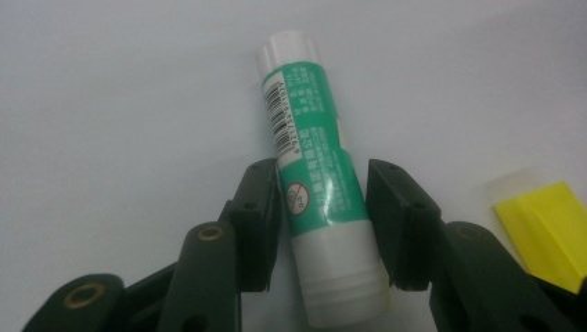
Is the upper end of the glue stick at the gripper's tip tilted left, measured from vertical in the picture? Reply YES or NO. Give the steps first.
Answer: Ends: upper (282, 32); lower (350, 324)
Result: YES
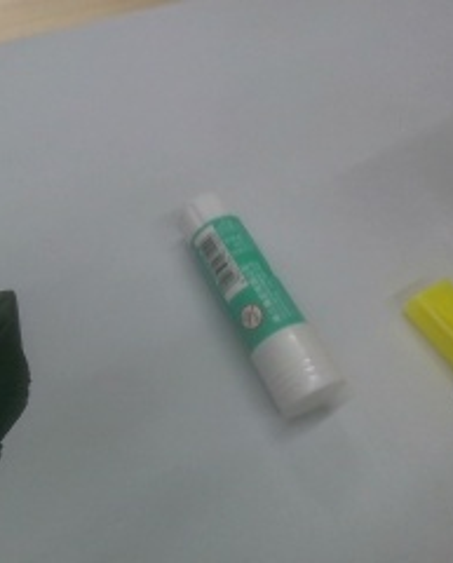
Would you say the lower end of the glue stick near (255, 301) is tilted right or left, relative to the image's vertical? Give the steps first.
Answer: Ends: lower (318, 408); upper (195, 198)
Result: Right.
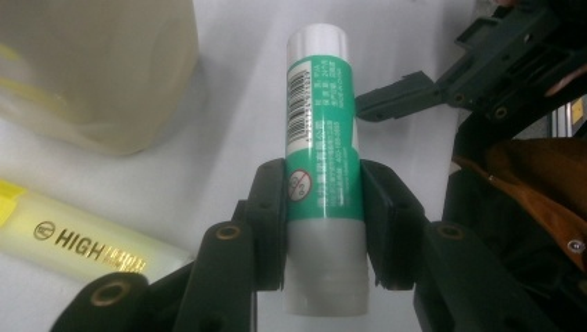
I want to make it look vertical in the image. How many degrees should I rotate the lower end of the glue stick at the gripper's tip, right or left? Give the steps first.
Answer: Ends: lower (330, 316); upper (314, 24)
Result: Turn it 3 deg left.
